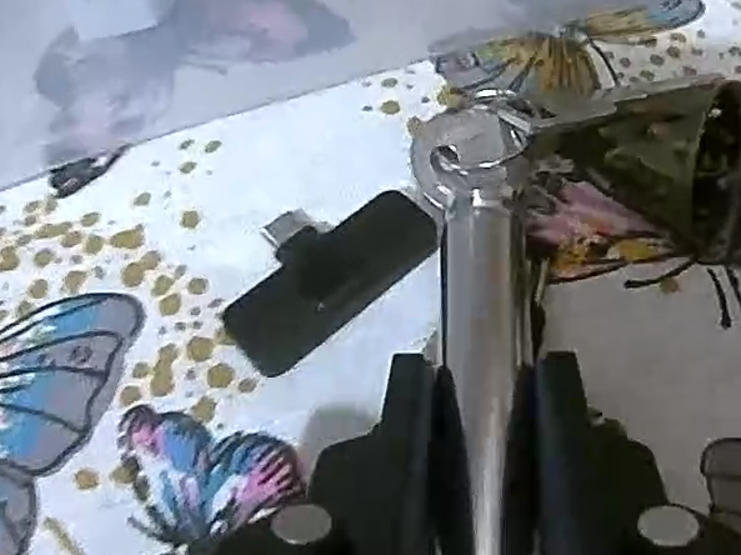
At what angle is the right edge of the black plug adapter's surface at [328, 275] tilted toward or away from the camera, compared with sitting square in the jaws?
6° away
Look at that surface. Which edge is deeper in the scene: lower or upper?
upper
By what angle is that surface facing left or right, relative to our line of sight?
3° left
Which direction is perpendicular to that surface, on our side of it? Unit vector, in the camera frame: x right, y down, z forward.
x=-0.01, y=-0.46, z=-0.89
